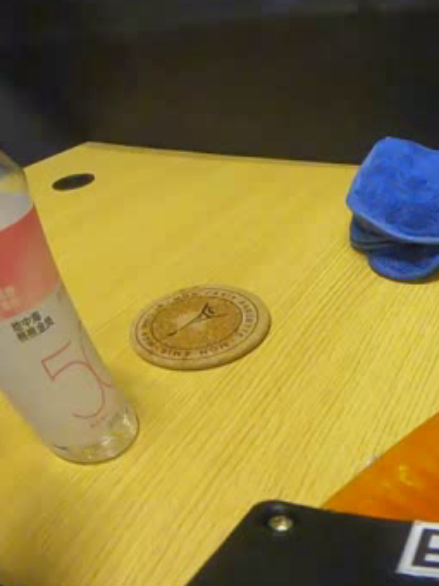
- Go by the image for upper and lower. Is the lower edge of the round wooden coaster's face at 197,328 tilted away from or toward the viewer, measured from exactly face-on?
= Toward the viewer.
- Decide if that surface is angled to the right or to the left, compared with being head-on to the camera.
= To the left.
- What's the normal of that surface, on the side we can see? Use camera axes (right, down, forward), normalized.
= x=-0.24, y=-0.83, z=-0.50
